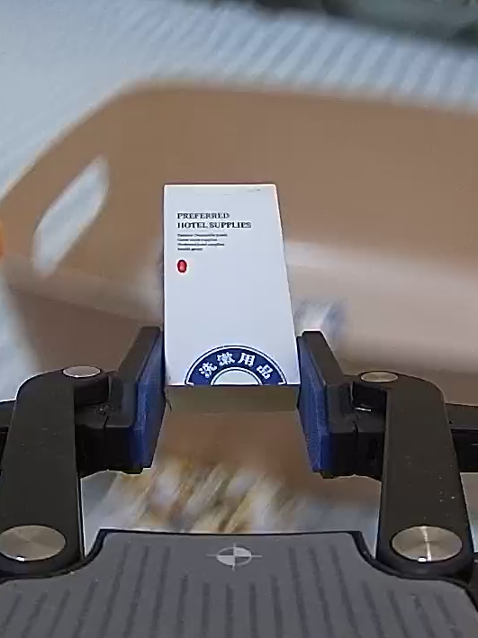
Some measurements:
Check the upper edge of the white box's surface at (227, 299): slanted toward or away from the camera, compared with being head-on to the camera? Away.
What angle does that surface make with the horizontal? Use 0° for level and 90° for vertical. 11°.
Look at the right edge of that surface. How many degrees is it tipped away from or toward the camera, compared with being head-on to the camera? Toward by 2°.
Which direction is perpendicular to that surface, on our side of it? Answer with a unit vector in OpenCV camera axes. x=-0.01, y=-0.54, z=-0.84
